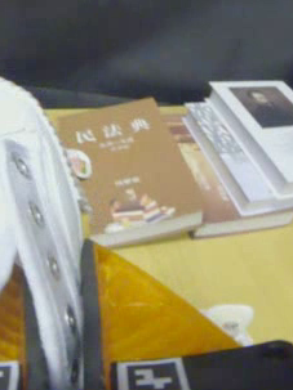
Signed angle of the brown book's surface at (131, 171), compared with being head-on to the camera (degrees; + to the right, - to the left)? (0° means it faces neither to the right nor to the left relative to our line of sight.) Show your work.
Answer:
Normal (right, down, forward): (-0.04, -0.63, -0.78)
Result: -5
